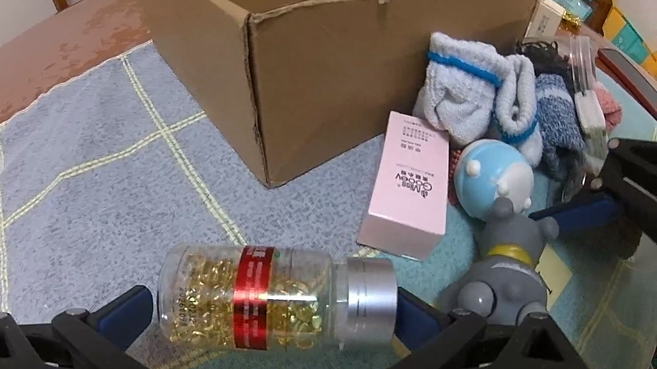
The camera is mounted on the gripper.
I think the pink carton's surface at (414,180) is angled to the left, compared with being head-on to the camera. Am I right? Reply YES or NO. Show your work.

Normal (right, down, forward): [0.10, -0.62, -0.78]
Result: NO

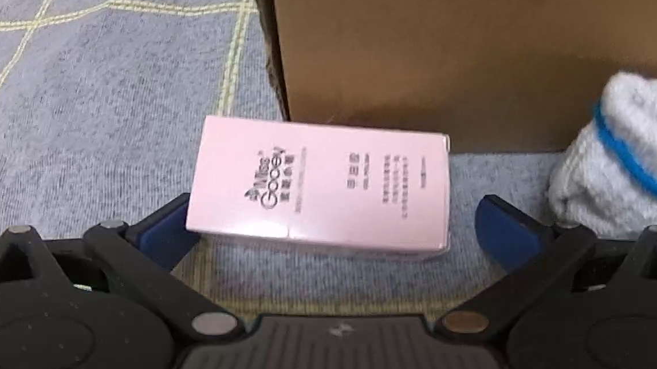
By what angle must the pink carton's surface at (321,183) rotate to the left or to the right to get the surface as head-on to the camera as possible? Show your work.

Normal (right, down, forward): [-0.01, -0.25, -0.97]
Result: turn it 1 degree to the right

